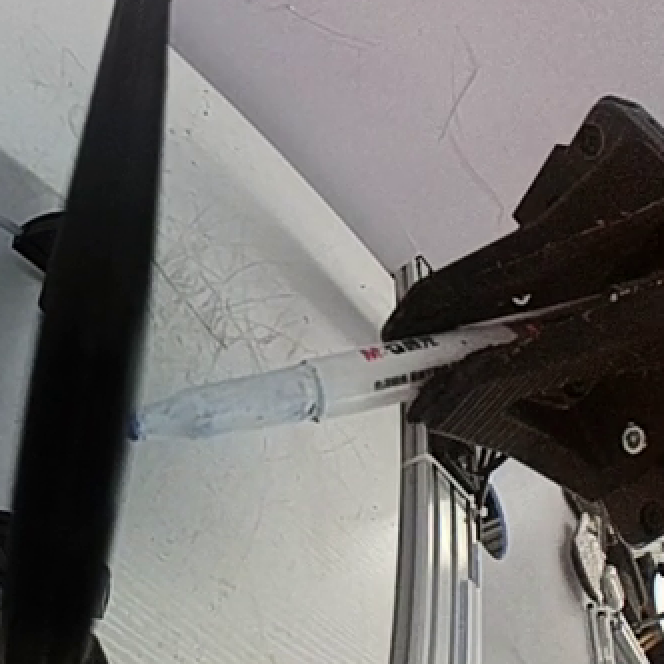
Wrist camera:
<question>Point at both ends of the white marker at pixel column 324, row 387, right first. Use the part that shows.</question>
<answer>column 517, row 333 and column 130, row 432</answer>
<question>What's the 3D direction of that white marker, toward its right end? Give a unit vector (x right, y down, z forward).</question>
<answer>[0.88, -0.20, 0.43]</answer>
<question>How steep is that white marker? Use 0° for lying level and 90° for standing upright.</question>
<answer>37°</answer>
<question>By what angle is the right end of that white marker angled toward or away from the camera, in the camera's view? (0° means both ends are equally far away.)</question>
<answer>away by 26°</answer>
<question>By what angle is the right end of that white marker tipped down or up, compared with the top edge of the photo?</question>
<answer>up by 14°</answer>
